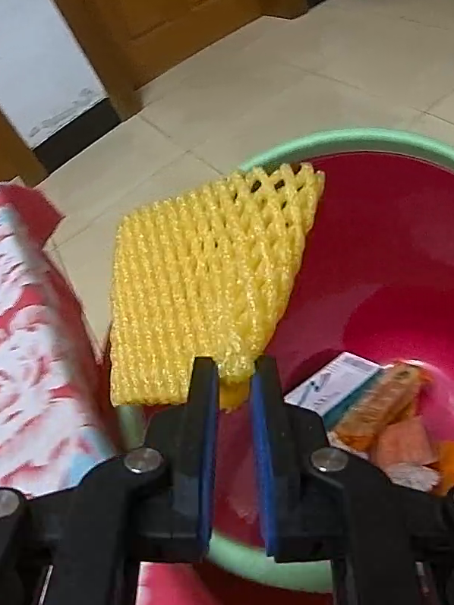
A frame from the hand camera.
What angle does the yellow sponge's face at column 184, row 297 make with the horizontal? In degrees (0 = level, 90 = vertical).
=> 11°
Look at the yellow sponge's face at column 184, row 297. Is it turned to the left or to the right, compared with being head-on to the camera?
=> left
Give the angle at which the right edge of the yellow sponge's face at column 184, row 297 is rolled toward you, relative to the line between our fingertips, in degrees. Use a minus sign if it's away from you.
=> 19
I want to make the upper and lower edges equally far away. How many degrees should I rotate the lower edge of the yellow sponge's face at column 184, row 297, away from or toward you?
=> turn it away from me by 28°
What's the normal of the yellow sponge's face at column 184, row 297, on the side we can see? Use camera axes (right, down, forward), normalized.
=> x=-0.33, y=-0.42, z=-0.85
